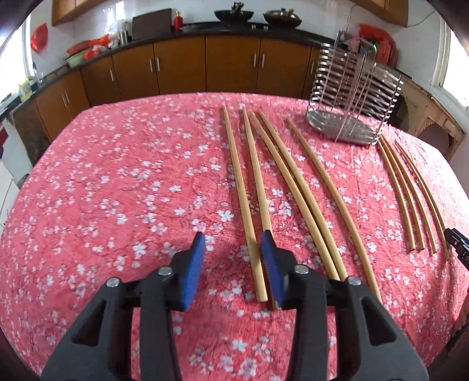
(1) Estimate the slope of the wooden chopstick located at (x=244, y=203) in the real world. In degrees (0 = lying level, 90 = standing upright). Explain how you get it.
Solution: Ends: upper (x=223, y=103); lower (x=262, y=302)
Axis, lower to upper (right, down, forward): x=-0.13, y=-0.78, z=0.62
Up: x=0.05, y=-0.63, z=-0.78
Result: 0 degrees.
